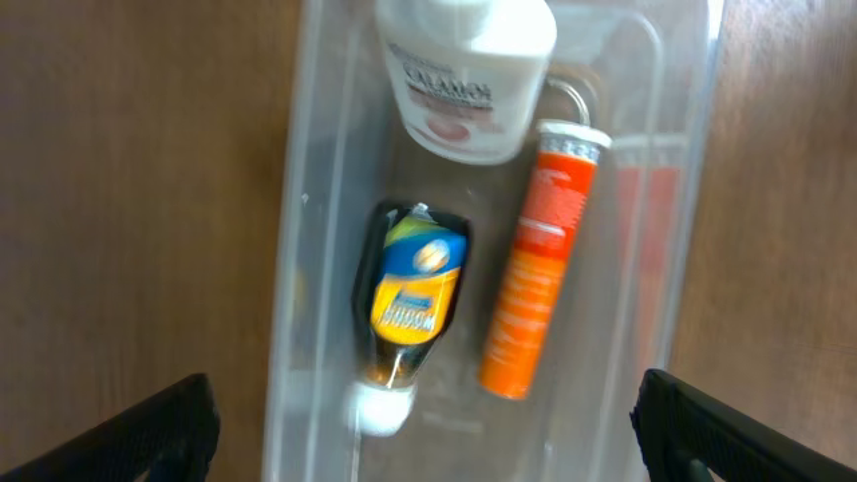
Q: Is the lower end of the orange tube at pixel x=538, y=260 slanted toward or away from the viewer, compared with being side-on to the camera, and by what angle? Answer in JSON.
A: {"direction": "away", "degrees": 6}
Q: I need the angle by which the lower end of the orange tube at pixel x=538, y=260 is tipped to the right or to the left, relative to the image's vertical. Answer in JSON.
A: {"direction": "left", "degrees": 17}
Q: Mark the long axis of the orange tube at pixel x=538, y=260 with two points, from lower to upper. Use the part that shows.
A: x=495, y=394 and x=580, y=124
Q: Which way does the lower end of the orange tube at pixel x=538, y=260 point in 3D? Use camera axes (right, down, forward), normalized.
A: x=-0.27, y=0.96, z=0.12
